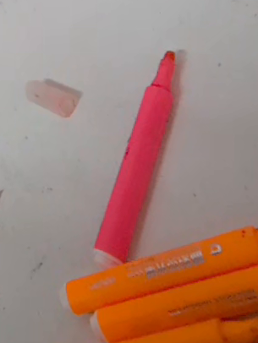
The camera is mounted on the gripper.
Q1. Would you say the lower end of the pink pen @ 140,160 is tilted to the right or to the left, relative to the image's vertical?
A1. Left.

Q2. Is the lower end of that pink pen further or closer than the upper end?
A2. Closer.

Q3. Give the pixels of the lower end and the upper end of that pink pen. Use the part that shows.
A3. 106,269 and 173,52

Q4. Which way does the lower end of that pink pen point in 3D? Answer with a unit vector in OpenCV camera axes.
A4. x=-0.32, y=0.90, z=-0.29

